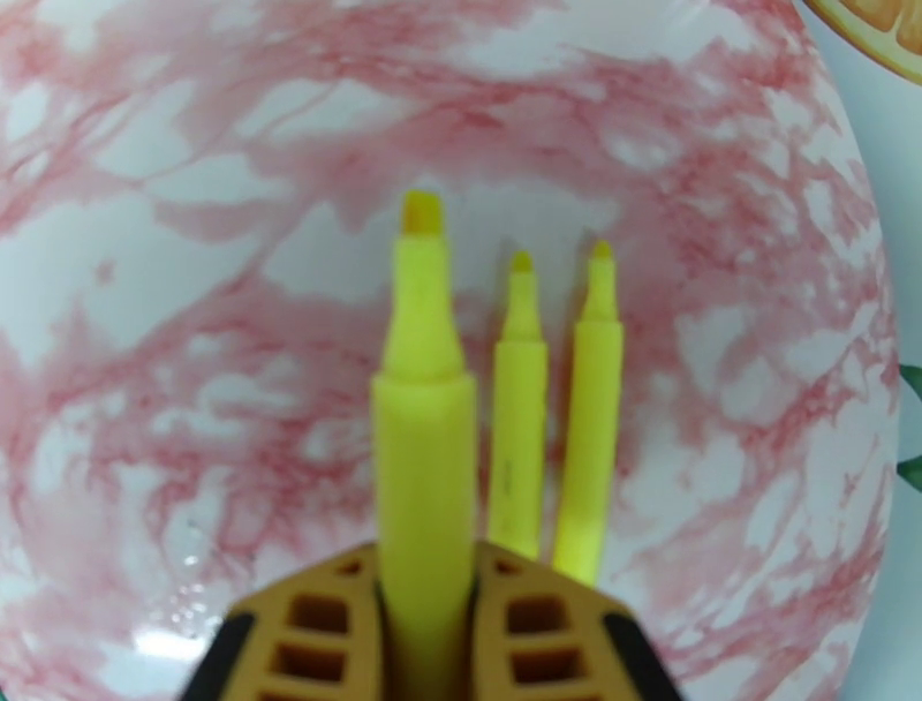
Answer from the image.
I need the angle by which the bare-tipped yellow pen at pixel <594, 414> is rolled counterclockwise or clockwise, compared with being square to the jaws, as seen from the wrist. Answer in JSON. {"direction": "clockwise", "degrees": 6}
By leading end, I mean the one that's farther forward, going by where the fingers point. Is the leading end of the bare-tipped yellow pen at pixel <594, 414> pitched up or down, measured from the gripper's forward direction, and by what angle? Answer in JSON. {"direction": "up", "degrees": 56}
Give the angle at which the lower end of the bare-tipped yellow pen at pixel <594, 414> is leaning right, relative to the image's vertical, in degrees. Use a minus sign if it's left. -4
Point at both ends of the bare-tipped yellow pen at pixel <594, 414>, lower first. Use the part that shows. <573, 584> and <600, 241>
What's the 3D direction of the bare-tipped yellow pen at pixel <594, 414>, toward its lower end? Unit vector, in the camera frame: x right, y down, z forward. x=-0.07, y=0.99, z=-0.08
